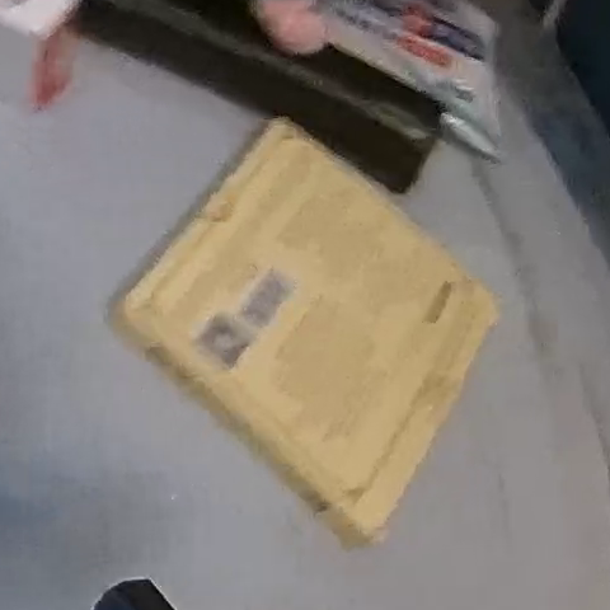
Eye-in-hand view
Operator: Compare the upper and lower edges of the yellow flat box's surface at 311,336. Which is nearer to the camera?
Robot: the lower edge
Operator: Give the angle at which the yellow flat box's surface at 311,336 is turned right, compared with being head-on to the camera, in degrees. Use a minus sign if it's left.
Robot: 24
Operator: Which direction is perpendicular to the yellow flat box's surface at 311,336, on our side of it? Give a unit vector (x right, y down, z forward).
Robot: x=0.37, y=-0.43, z=-0.83
